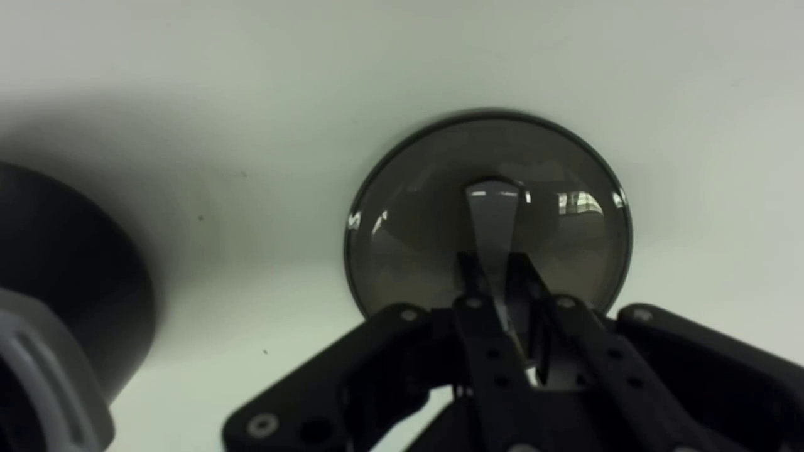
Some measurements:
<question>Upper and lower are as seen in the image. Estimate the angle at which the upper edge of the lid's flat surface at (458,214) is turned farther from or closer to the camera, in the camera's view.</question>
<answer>closer to the camera by 17°</answer>
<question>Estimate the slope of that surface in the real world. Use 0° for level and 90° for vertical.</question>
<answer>2°</answer>
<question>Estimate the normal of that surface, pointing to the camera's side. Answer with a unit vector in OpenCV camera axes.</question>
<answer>[-0.03, 0.31, -0.95]</answer>
